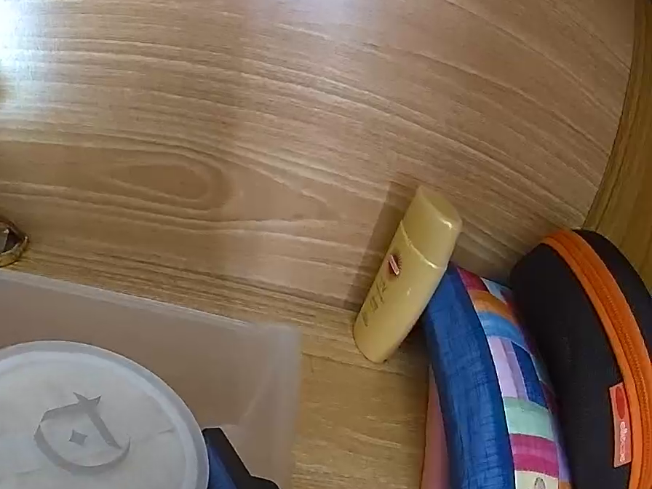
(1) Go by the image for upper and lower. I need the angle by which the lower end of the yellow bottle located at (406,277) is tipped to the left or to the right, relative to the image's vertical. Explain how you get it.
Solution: Ends: lower (366,357); upper (439,194)
Result: left by 24 deg
